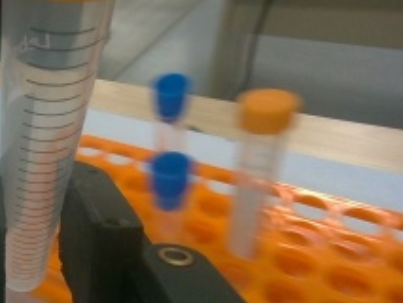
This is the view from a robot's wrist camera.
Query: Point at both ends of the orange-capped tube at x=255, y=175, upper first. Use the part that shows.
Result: x=272, y=89 and x=239, y=257
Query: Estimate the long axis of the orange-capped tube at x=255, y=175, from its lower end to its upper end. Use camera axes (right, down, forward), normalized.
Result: [0.05, -0.82, -0.57]
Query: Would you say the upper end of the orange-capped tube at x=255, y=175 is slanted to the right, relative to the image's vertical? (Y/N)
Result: Y
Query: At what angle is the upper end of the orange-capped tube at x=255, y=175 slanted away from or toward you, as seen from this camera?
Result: Toward by 39°
